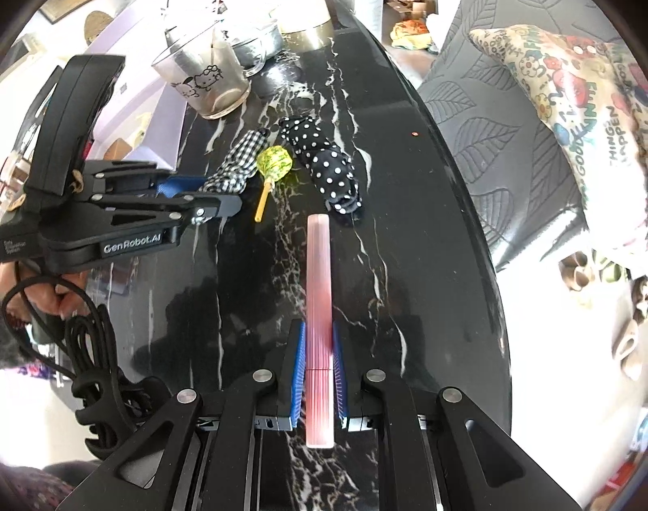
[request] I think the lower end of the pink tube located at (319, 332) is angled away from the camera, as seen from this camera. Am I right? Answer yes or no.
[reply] No.
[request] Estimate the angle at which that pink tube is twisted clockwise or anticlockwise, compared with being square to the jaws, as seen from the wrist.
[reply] 1° anticlockwise.
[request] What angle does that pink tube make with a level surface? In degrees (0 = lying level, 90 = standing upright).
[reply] 10°.
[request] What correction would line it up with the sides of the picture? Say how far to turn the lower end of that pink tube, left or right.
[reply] 0°.
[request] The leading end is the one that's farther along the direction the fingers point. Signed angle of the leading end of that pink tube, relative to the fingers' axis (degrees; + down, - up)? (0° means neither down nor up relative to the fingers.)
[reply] -48
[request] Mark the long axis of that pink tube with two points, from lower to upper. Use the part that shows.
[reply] (320, 448) and (318, 214)
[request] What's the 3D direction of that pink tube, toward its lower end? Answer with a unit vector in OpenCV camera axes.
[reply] (0.02, 0.88, -0.48)
